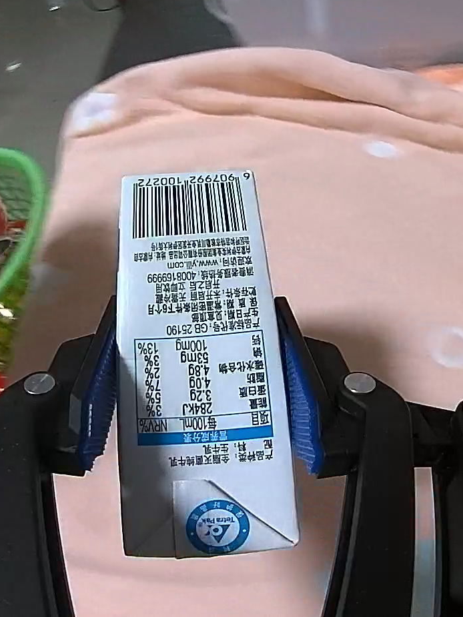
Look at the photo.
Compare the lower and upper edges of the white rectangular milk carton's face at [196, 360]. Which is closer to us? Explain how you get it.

Normal (right, down, forward): x=0.05, y=-0.32, z=-0.95
Result: the lower edge

